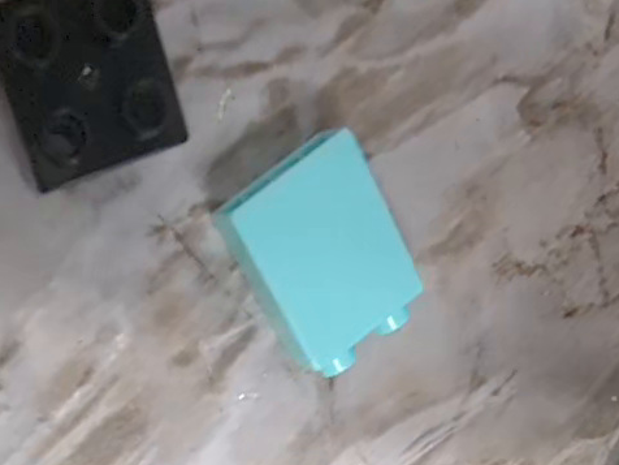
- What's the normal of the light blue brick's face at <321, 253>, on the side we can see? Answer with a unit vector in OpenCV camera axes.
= [0.36, 0.03, -0.93]
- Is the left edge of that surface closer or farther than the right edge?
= closer
